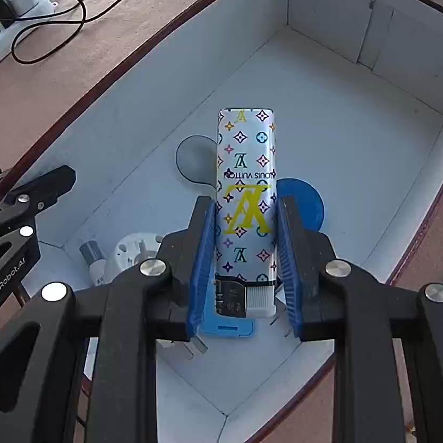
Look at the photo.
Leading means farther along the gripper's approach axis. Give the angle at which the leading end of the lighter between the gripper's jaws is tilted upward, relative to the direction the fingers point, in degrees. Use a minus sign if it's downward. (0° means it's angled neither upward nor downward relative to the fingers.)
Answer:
56
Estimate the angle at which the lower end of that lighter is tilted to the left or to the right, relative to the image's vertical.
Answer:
1° left
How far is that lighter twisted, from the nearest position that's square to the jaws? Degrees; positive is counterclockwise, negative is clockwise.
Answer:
-1
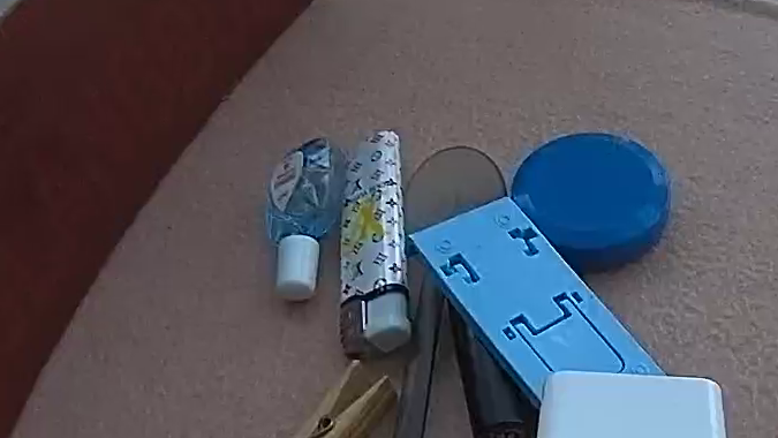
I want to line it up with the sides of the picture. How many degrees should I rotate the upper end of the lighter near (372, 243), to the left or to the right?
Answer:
turn it 1° left
